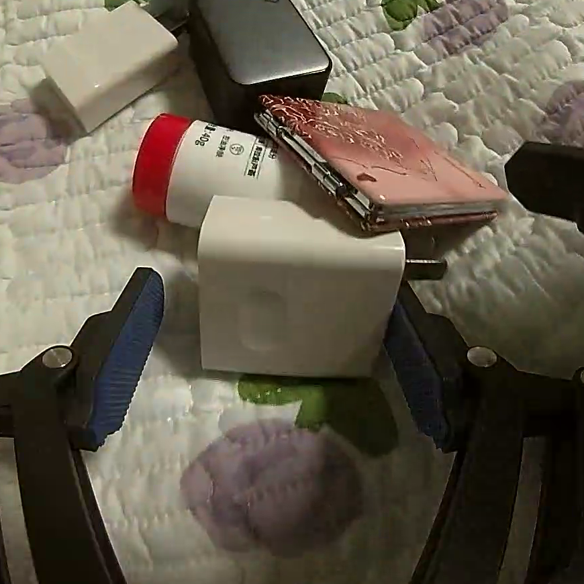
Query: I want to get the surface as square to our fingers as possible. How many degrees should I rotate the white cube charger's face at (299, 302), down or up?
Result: turn it up by 3 degrees
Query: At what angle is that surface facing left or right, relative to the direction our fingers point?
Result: left by 5 degrees
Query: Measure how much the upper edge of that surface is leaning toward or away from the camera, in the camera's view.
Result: toward by 36 degrees
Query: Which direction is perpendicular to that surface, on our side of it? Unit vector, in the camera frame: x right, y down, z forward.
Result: x=-0.02, y=0.57, z=-0.82
